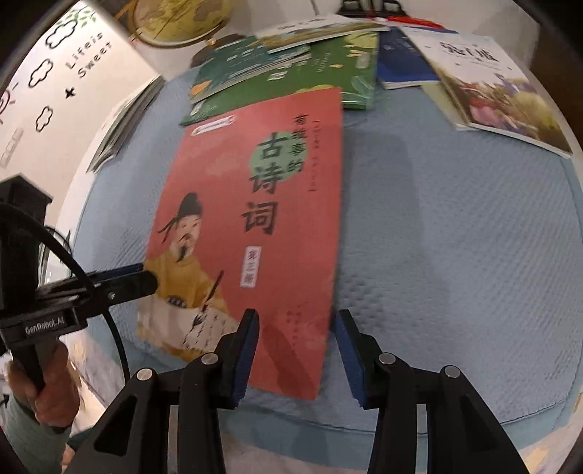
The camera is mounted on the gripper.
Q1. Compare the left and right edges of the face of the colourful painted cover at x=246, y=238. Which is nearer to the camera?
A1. right

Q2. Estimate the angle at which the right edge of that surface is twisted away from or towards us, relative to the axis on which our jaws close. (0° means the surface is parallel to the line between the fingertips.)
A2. 18° towards

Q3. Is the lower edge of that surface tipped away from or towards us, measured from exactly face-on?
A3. towards

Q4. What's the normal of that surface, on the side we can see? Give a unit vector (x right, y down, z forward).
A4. x=-0.31, y=-0.27, z=-0.91

